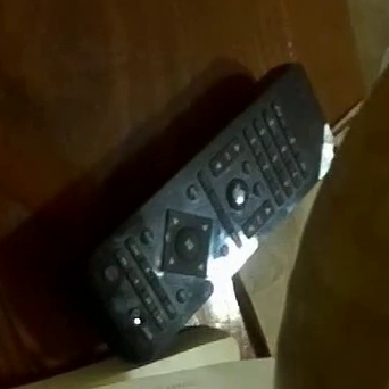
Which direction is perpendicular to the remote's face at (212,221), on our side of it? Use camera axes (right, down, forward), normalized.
(0.67, -0.09, -0.74)
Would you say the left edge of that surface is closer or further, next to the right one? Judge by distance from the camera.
closer
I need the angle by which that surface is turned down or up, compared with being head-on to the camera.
up by 5 degrees
